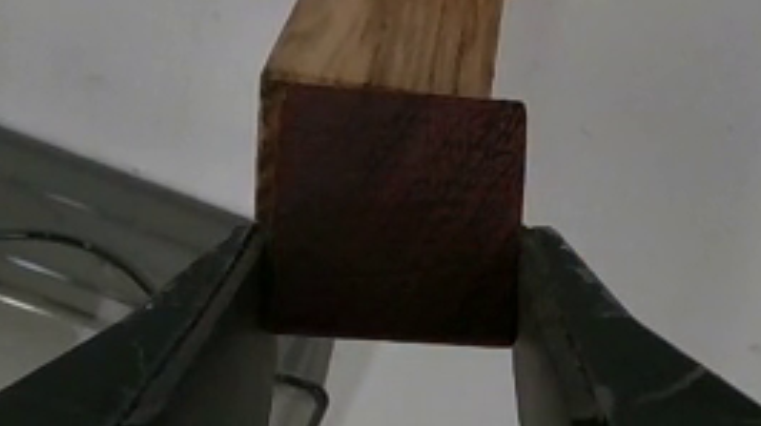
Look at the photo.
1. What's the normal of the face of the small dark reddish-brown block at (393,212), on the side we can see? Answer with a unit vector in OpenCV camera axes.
(-0.02, 0.02, -1.00)
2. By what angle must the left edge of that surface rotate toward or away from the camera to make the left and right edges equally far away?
0°
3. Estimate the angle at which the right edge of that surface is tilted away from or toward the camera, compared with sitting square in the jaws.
2° away from the camera
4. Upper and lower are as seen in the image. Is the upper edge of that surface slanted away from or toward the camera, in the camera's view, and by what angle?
1° toward the camera
